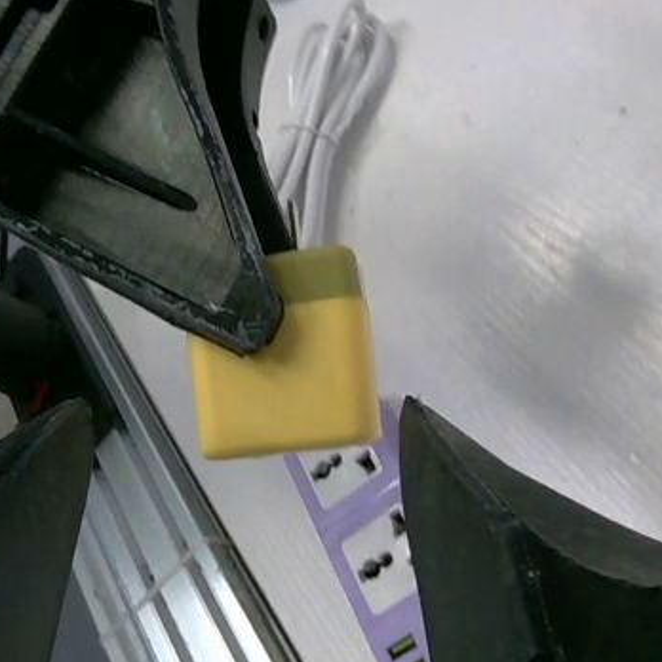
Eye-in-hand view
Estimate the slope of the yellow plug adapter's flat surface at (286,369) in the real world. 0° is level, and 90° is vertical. 30°
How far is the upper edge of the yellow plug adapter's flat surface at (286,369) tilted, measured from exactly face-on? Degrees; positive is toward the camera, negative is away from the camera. -1
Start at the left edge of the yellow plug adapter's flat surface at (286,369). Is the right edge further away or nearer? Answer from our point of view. Nearer
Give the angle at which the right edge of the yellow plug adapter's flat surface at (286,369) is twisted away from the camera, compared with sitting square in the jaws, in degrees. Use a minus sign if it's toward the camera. -11
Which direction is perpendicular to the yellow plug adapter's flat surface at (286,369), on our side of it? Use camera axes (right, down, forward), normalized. x=-0.11, y=-0.07, z=-0.99
